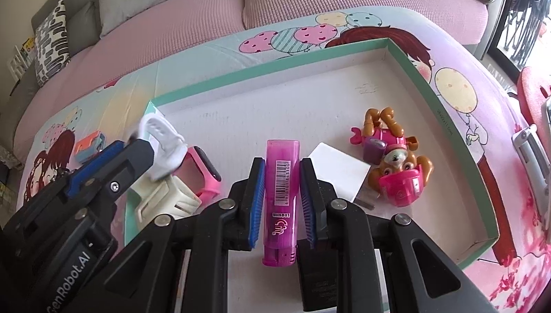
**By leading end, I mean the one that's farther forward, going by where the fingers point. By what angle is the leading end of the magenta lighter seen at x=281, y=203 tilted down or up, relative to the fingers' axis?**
Up by 53°.

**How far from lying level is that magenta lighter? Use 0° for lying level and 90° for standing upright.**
16°.

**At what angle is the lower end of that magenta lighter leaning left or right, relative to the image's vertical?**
Left by 3°.

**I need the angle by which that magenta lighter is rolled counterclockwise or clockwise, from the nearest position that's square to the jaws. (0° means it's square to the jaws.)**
Clockwise by 4°.

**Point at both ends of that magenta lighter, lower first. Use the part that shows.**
x=277, y=266 and x=284, y=139

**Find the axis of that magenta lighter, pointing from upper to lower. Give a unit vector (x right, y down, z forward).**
(-0.06, 0.99, -0.16)

